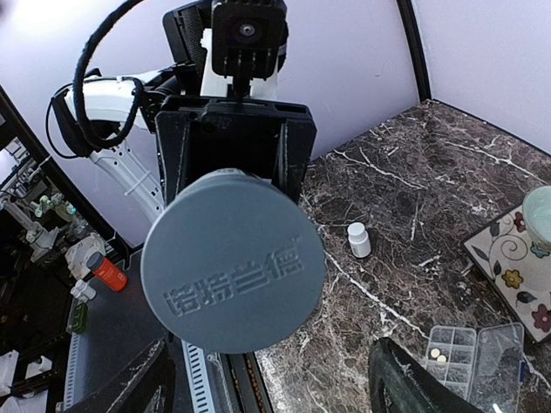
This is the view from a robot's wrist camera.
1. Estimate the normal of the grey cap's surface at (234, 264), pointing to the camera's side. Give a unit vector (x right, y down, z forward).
[0.18, 0.14, -0.97]
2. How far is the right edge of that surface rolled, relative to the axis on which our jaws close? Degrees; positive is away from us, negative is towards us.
10
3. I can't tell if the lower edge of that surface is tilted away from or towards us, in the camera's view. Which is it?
away
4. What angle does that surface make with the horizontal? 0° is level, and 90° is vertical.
65°
